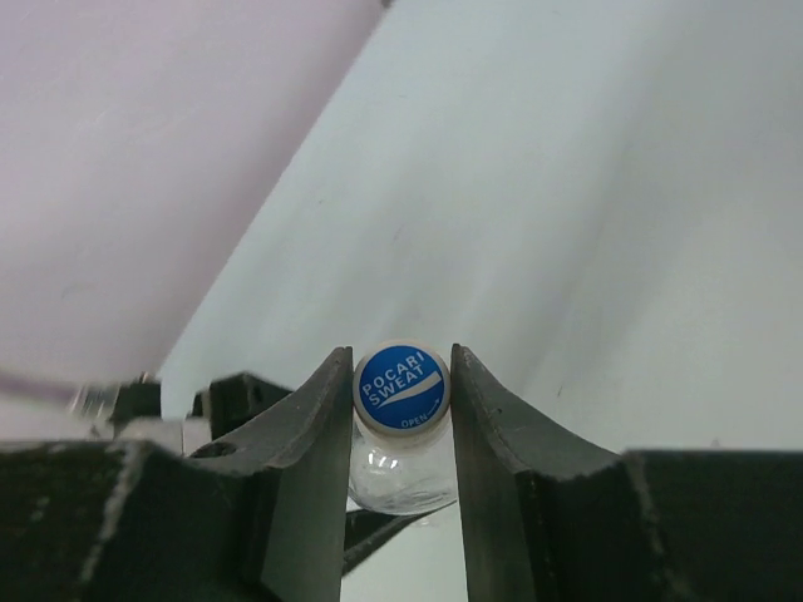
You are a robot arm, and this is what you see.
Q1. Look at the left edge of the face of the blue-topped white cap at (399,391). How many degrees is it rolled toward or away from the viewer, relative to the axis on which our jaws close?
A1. 0°

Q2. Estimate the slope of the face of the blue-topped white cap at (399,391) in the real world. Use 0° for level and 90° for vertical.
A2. 30°

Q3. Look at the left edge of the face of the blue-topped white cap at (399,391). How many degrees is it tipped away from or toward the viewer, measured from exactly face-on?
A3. away by 2°

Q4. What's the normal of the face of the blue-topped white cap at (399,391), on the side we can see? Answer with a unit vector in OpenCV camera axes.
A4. (-0.03, -0.26, -0.96)

